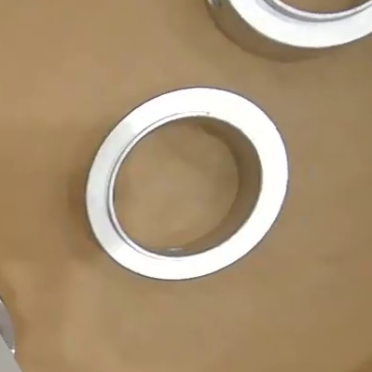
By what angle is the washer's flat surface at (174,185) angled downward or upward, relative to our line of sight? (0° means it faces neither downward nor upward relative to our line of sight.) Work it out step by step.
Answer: Normal (right, down, forward): (0.23, 0.07, -0.97)
Result: 4 degrees downward
